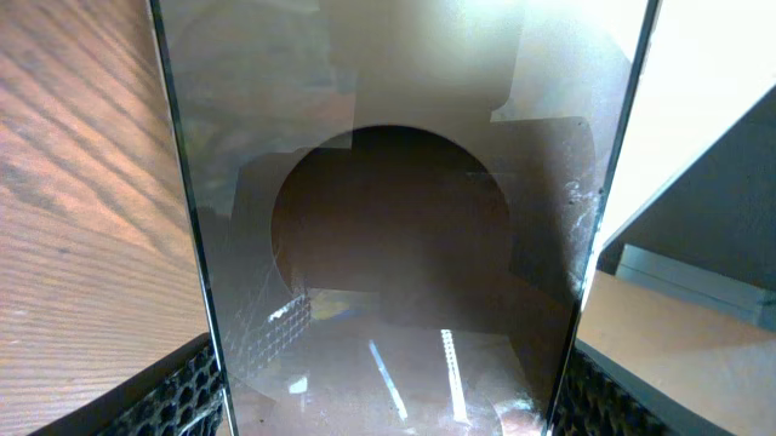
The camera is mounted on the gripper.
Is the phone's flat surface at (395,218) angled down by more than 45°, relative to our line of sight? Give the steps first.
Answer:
Normal (right, down, forward): (-0.03, 0.36, -0.93)
Result: Nope
